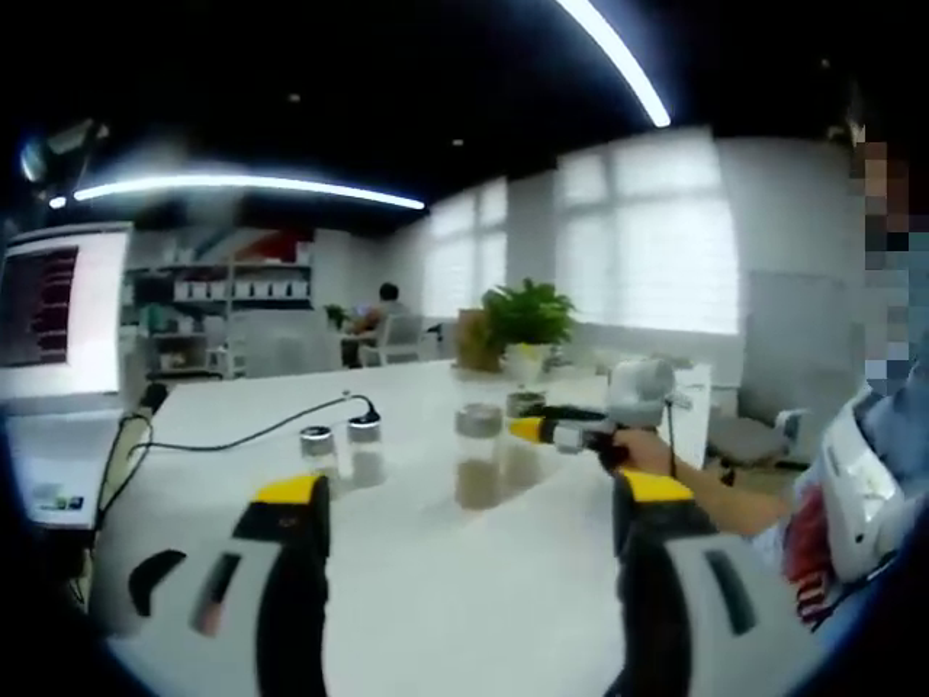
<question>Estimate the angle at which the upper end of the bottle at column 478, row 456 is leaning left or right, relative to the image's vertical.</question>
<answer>2° left</answer>
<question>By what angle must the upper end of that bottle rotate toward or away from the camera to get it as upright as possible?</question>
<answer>0°</answer>
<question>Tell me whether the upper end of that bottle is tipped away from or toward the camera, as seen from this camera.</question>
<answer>Toward the camera</answer>
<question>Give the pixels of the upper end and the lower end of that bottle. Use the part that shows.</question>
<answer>column 476, row 404 and column 480, row 509</answer>
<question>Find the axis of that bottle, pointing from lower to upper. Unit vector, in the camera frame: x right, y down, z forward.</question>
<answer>[-0.05, -0.99, -0.11]</answer>
